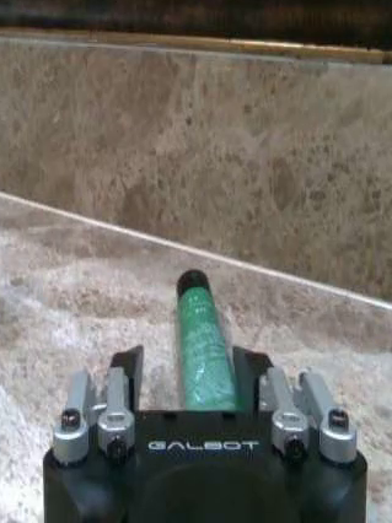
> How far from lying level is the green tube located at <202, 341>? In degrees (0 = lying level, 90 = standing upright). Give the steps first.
Ends: upper <191, 270>; lower <213, 417>
Axis, lower to upper (right, down, forward): [-0.11, -0.47, 0.87]
Up: [-0.38, 0.41, -0.83]
Result: 62°
